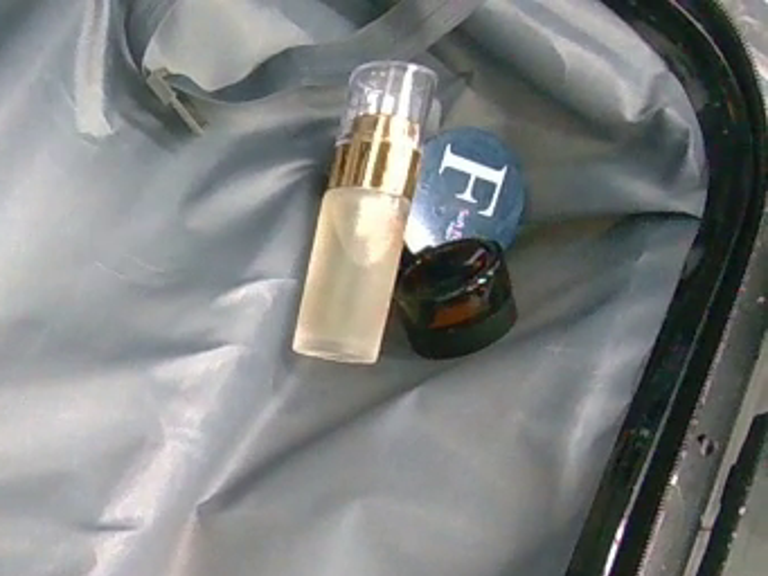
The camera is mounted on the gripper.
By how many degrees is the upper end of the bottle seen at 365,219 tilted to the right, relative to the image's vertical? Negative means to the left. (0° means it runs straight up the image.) 13
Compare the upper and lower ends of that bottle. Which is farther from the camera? Upper.
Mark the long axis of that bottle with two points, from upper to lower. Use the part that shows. 400,61 and 333,360
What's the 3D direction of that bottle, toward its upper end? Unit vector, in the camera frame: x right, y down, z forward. x=0.18, y=-0.97, z=0.17
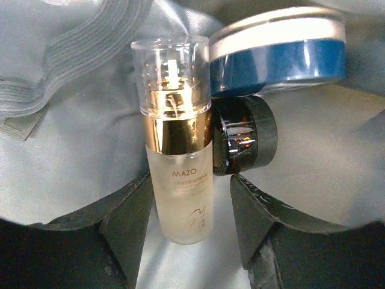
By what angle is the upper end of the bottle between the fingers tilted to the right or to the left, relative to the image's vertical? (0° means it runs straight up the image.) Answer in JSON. {"direction": "left", "degrees": 6}
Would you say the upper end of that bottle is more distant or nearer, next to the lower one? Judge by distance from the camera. Nearer.
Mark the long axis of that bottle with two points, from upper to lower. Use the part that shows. 167,37 and 190,244
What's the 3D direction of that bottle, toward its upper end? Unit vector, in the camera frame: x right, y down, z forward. x=-0.07, y=-0.89, z=-0.45
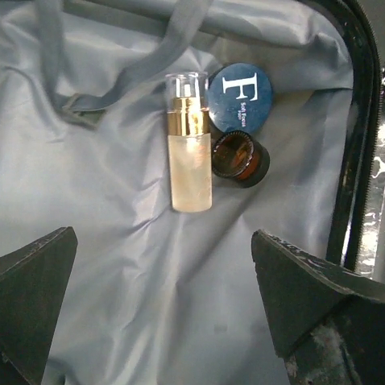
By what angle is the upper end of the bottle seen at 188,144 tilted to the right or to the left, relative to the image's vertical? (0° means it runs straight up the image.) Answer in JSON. {"direction": "left", "degrees": 3}
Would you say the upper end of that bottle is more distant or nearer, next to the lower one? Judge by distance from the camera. Nearer.
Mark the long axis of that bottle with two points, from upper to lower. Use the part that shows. 185,72 and 191,212
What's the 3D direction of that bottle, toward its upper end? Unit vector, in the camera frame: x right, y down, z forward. x=-0.04, y=-0.95, z=-0.30
